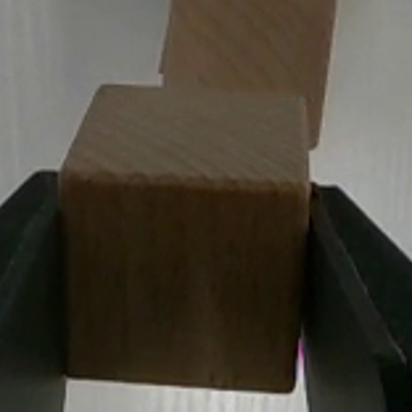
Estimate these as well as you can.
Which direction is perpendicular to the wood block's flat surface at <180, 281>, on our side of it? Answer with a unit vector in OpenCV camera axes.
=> [-0.05, 0.42, -0.91]
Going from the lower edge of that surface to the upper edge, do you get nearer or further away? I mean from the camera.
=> Nearer
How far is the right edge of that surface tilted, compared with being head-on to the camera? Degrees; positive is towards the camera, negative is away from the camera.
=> 5
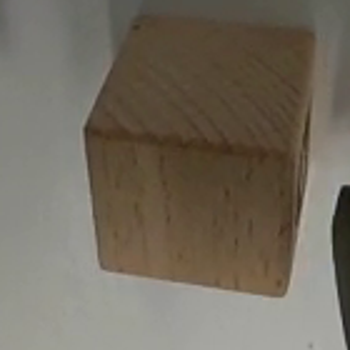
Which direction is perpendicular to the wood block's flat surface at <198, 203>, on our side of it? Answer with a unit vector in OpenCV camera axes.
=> [-0.23, 0.63, -0.74]
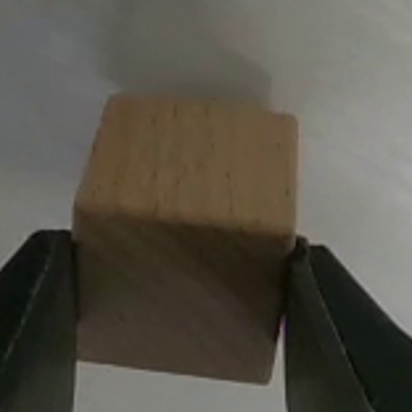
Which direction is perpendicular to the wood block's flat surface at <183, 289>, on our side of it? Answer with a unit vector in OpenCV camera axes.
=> [-0.07, 0.56, -0.83]
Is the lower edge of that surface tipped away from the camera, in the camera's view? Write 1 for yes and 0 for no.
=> 1
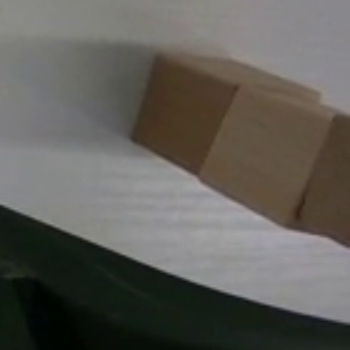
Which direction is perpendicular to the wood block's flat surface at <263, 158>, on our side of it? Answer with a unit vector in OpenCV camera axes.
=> [-0.72, -0.09, -0.69]
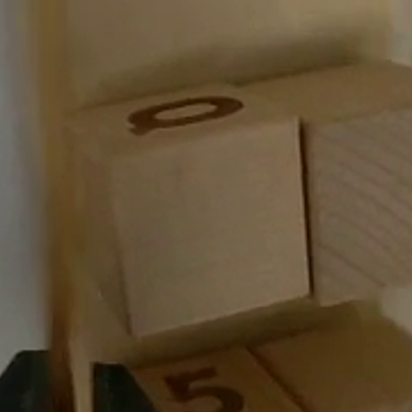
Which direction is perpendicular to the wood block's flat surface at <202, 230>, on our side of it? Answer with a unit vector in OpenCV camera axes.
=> [0.36, 0.24, -0.90]
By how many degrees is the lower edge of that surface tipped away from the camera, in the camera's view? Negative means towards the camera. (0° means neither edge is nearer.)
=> 17
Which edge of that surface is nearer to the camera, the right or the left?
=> The left edge
